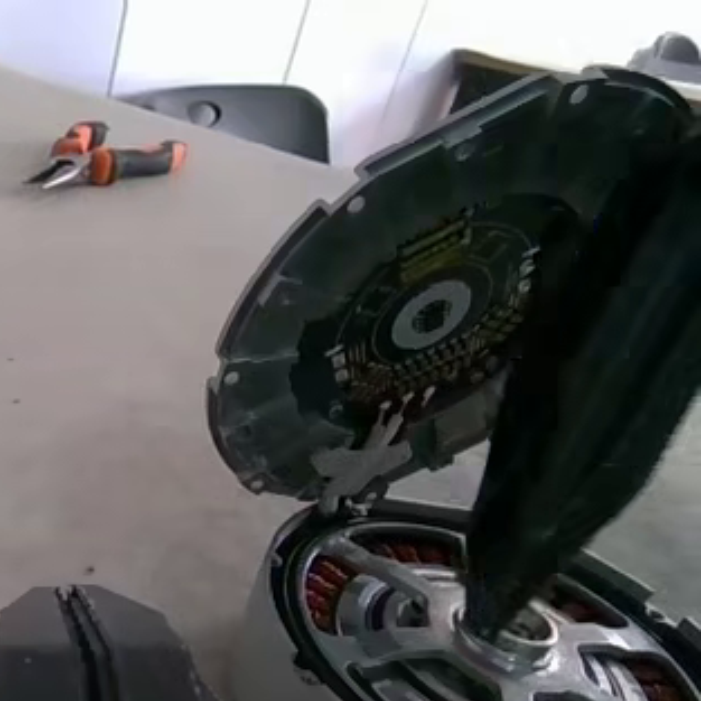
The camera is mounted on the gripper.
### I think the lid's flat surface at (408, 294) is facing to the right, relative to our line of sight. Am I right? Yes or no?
yes

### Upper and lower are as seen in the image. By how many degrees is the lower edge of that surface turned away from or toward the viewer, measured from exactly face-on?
42° away

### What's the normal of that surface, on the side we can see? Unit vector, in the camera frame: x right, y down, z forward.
(0.34, 0.66, -0.68)

